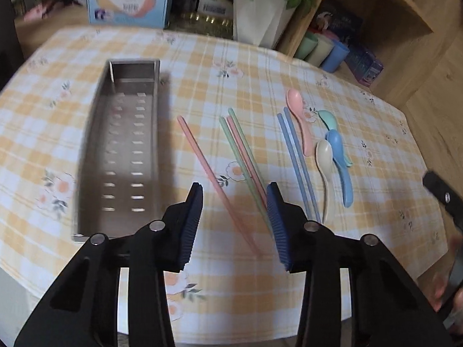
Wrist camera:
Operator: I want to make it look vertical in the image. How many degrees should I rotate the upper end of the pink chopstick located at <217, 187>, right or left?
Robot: turn it right by 30 deg
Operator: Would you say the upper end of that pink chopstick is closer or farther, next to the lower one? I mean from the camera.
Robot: farther
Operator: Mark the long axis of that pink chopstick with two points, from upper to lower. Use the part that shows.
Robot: <179, 115> and <259, 256>
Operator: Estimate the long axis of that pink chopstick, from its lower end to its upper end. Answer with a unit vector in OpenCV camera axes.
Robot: [-0.50, -0.83, 0.27]
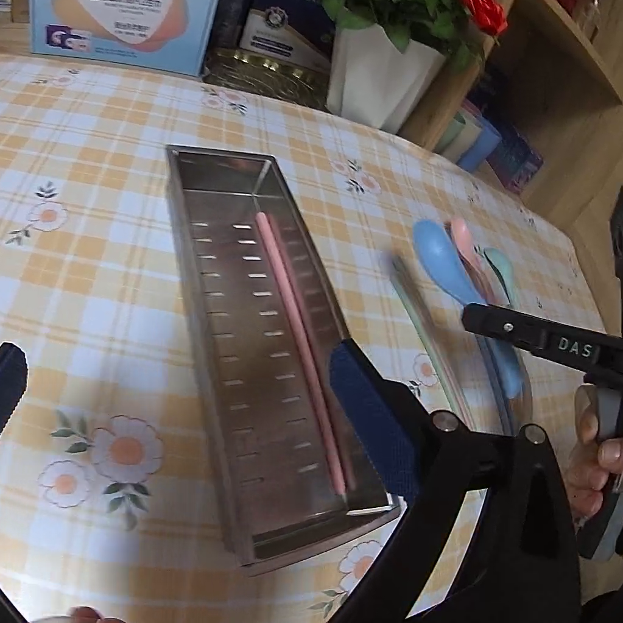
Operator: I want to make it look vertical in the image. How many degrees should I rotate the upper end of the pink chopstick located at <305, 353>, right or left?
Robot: turn it right by 16 deg
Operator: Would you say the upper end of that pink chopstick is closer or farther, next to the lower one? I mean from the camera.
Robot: farther
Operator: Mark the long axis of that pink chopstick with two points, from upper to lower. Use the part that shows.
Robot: <259, 212> and <341, 495>
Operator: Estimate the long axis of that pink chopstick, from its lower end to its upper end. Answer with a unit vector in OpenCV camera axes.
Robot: [-0.31, -0.88, 0.36]
